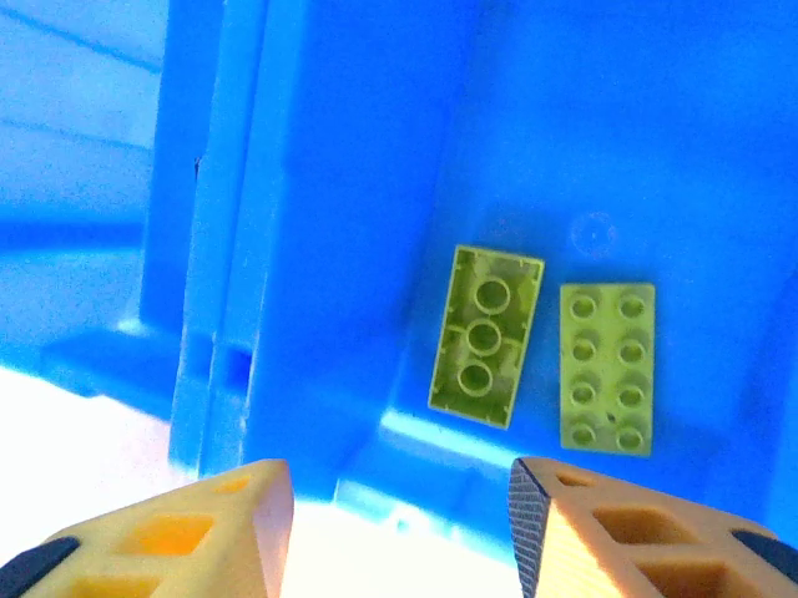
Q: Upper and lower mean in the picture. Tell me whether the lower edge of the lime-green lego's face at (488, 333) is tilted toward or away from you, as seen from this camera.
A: Away
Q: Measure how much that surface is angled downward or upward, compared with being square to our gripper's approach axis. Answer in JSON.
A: {"direction": "up", "degrees": 18}
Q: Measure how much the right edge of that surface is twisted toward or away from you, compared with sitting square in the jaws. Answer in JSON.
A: {"direction": "toward", "degrees": 18}
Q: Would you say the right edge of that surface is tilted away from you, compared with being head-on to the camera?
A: Nope
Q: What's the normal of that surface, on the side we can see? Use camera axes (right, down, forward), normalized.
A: x=-0.31, y=0.14, z=-0.94
